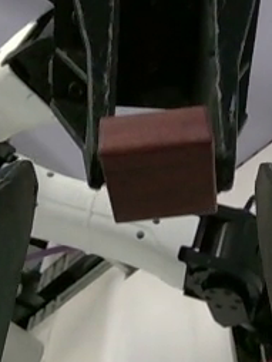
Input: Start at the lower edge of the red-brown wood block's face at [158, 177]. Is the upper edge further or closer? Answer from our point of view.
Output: closer
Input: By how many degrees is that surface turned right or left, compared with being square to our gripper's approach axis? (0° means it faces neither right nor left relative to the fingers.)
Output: 0 degrees
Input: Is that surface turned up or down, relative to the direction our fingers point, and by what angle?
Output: 11 degrees up
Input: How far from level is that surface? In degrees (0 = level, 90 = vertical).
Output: 82 degrees
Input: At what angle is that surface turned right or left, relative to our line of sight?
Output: 2 degrees left
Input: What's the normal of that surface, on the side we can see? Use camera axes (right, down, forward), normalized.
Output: [-0.05, 0.73, -0.68]
